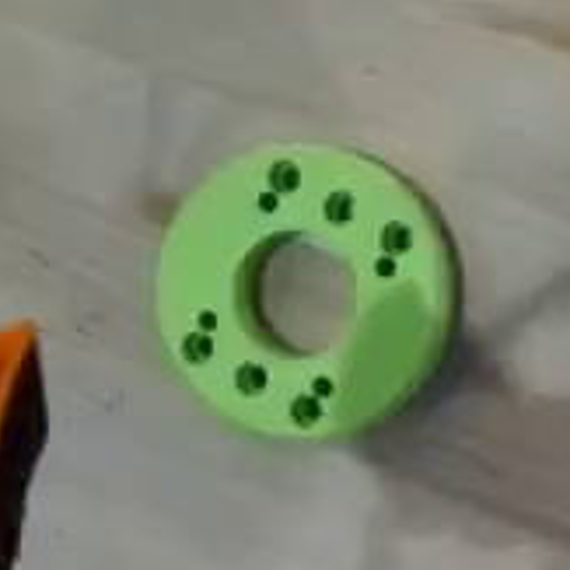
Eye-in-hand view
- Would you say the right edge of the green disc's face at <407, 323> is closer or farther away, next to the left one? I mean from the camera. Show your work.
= Normal (right, down, forward): [-0.27, 0.00, -0.96]
Result: Closer
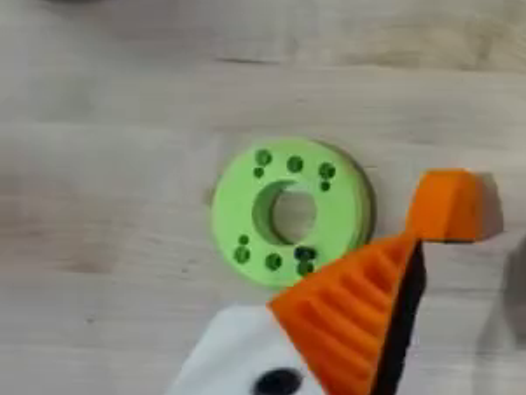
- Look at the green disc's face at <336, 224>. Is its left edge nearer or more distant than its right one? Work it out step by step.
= Normal (right, down, forward): [-0.47, -0.08, -0.88]
Result: More distant
